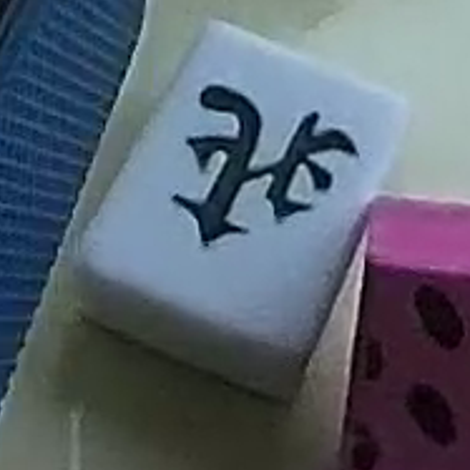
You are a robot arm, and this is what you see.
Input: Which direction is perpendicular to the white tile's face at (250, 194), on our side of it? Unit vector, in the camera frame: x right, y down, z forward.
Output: (0.08, -0.37, -0.92)
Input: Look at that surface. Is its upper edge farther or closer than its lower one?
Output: farther
